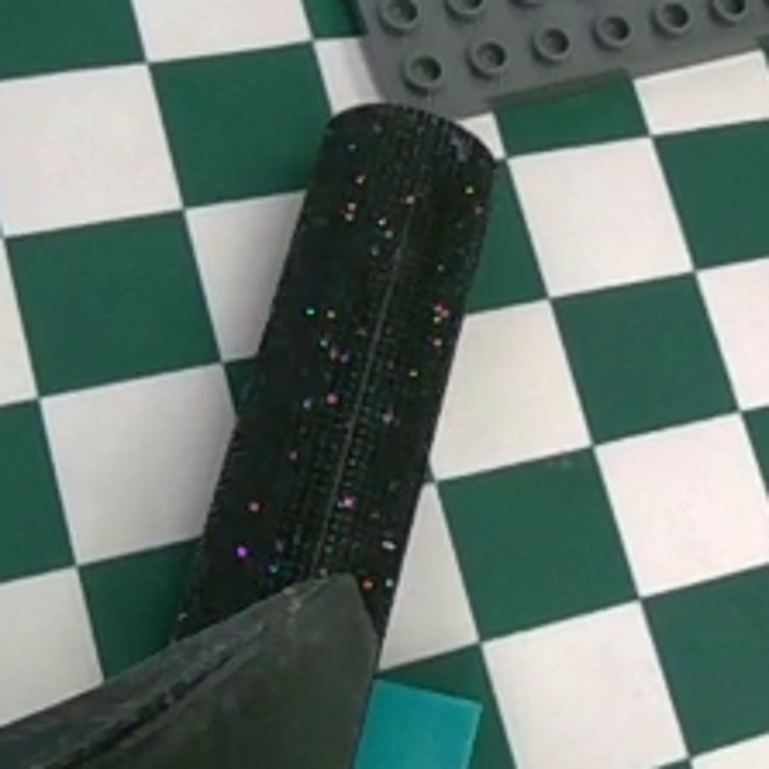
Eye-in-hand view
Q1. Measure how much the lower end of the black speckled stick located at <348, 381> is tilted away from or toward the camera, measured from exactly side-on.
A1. toward the camera by 19°

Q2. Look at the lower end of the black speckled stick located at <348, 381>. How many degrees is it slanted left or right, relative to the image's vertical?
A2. left by 15°

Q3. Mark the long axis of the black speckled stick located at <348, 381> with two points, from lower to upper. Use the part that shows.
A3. <274, 654> and <423, 112>

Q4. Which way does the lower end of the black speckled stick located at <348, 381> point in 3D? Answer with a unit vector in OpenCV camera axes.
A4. [-0.24, 0.92, -0.32]

